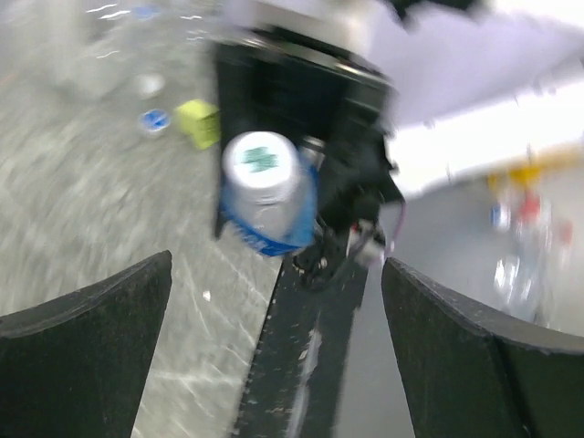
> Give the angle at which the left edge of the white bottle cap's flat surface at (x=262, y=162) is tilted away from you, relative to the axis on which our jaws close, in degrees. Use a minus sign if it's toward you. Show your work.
Normal (right, down, forward): [-0.02, -0.24, -0.97]
Line between the fingertips: [1.00, 0.01, 0.00]
Result: 1
